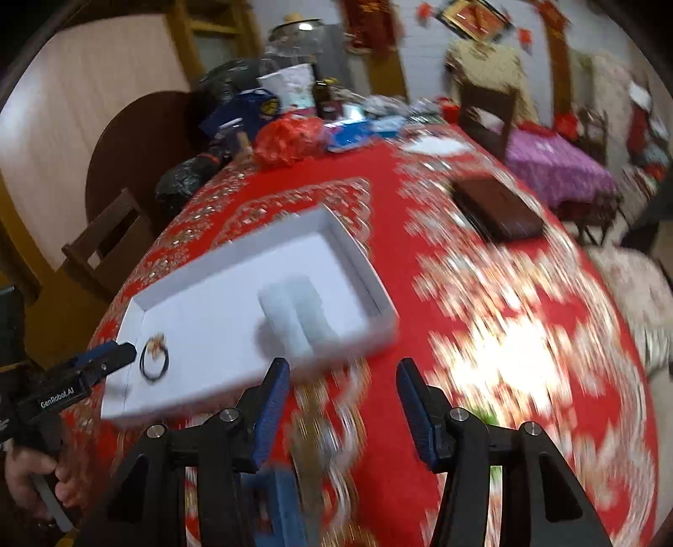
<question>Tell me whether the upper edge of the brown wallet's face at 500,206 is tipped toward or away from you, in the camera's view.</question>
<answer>away</answer>
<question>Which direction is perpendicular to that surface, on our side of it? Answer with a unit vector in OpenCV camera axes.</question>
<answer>[-0.24, -0.72, -0.65]</answer>
